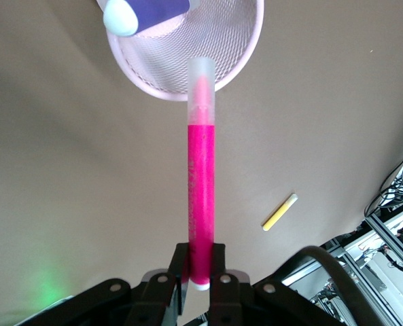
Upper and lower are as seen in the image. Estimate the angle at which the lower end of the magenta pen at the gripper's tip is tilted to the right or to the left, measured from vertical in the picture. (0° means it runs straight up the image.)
0 deg
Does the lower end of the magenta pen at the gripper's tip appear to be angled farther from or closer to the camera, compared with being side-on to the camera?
farther
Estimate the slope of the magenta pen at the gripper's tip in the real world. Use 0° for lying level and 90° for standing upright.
38 deg
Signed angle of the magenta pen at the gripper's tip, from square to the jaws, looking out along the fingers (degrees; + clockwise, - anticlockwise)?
1
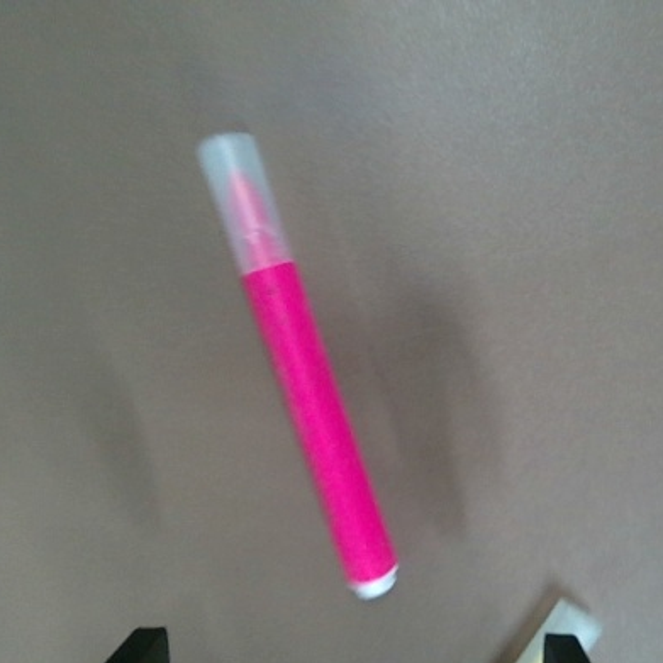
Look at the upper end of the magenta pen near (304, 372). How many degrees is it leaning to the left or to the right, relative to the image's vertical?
20 deg left
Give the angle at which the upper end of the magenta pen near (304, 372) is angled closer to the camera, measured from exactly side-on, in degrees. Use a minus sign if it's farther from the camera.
-2
